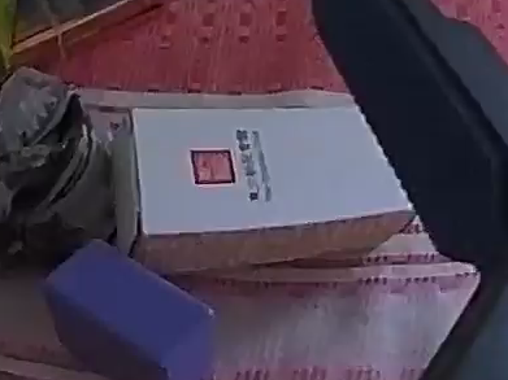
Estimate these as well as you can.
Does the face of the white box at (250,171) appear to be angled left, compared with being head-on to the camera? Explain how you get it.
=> Normal (right, down, forward): x=0.33, y=-0.52, z=-0.79
Result: No
